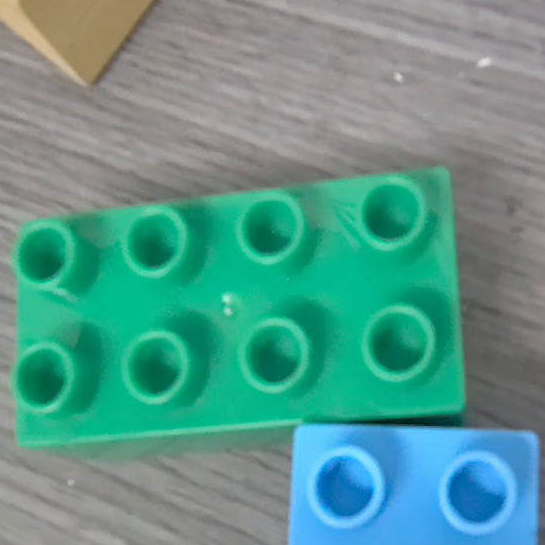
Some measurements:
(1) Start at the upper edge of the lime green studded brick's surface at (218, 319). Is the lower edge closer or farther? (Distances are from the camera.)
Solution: Closer.
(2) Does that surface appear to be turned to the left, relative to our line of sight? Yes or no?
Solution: Yes.
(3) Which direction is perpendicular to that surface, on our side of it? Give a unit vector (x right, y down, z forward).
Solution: [-0.31, -0.36, -0.88]
